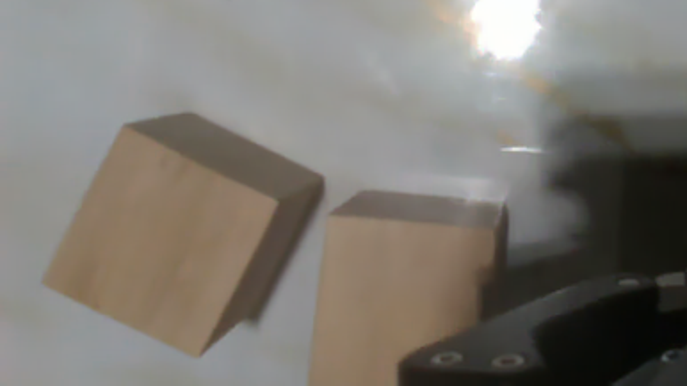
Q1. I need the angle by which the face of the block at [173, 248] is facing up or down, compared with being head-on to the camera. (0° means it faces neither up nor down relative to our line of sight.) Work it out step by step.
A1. Normal (right, down, forward): x=-0.22, y=0.13, z=-0.97
Result: Down by 11 deg

